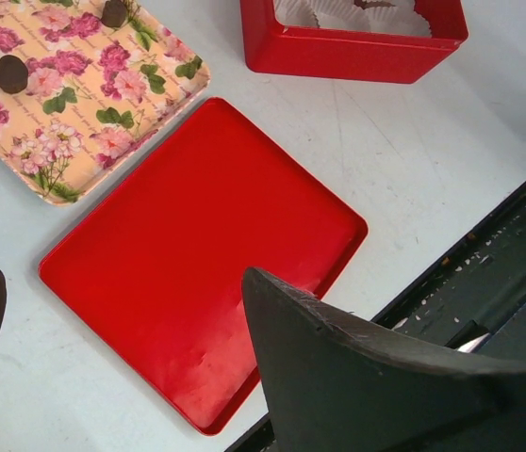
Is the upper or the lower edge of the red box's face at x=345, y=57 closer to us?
upper

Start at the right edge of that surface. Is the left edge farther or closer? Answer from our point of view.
closer

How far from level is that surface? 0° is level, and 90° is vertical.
90°

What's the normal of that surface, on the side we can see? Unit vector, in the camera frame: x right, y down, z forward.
[0.09, 0.96, -0.25]

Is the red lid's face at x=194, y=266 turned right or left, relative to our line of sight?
right

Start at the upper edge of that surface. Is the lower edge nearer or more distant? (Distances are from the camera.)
nearer

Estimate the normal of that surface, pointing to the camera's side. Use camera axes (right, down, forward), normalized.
[0.40, -0.26, -0.88]

